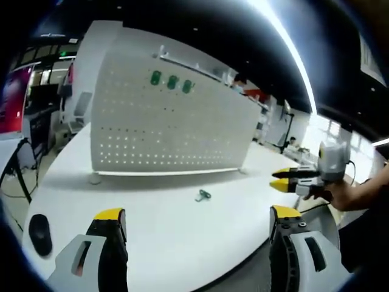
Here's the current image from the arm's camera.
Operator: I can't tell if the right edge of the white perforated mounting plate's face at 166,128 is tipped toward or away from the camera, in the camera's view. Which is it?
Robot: Away
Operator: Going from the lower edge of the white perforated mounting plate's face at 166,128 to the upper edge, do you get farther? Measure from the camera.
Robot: No
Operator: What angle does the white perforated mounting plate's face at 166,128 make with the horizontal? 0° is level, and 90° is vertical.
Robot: 90°
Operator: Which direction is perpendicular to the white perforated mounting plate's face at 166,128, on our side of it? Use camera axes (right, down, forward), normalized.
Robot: [0.49, 0.38, -0.79]
